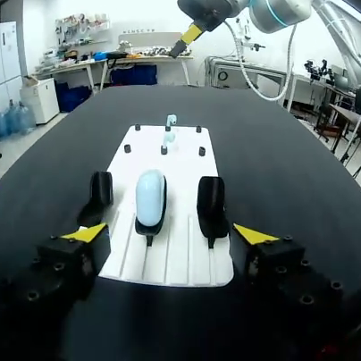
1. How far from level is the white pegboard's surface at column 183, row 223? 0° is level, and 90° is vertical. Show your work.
Normal (right, down, forward): [0.04, -0.74, -0.67]
Up: [0.02, -0.76, -0.65]
Result: 2°
